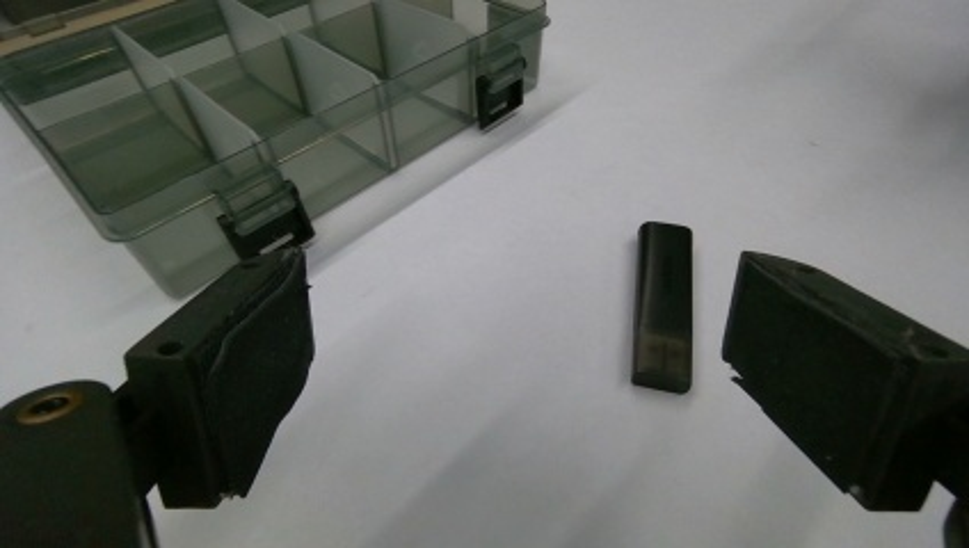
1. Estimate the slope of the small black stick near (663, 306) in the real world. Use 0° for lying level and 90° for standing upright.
3 degrees
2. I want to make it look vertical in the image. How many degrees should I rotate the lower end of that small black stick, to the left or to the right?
turn it right by 1 degree
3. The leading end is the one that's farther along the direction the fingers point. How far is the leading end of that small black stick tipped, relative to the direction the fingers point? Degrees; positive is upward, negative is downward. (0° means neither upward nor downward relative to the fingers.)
35
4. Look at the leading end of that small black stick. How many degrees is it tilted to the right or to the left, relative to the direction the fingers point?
right by 16 degrees
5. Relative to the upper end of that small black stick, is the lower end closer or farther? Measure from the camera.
closer
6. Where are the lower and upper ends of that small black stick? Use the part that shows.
(661, 392) and (664, 222)
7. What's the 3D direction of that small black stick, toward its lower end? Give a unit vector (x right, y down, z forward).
(-0.22, 0.77, -0.59)
